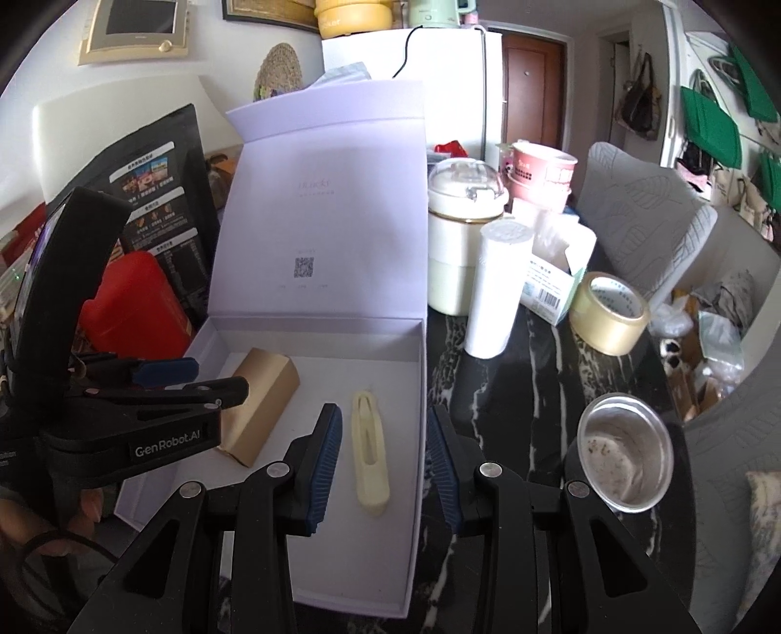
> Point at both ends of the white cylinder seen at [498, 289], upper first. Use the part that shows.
[511, 219] and [482, 359]
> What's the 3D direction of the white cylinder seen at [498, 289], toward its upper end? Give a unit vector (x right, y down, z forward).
x=-0.04, y=-0.76, z=-0.65
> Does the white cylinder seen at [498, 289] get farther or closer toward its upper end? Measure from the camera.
closer
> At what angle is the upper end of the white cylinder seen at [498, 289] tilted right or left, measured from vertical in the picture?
right by 12°
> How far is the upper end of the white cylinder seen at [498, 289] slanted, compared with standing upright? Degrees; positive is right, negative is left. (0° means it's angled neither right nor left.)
-1
